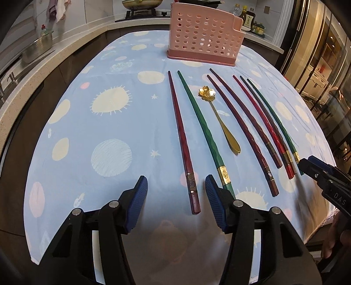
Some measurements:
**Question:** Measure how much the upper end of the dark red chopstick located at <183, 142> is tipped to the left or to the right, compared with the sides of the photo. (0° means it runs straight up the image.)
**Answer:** 11 degrees to the left.

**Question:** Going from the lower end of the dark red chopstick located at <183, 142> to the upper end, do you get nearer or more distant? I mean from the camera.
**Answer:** More distant.

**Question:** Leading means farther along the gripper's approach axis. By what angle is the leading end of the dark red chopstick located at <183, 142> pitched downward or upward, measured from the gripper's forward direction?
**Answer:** 43 degrees upward.

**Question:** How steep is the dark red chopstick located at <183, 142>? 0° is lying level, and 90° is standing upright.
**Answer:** 0 degrees.

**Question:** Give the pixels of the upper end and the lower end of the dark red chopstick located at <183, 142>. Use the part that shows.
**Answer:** <168, 70> and <196, 213>

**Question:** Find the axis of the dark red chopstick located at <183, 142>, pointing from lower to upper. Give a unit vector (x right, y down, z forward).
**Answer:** x=-0.14, y=-0.84, z=0.52

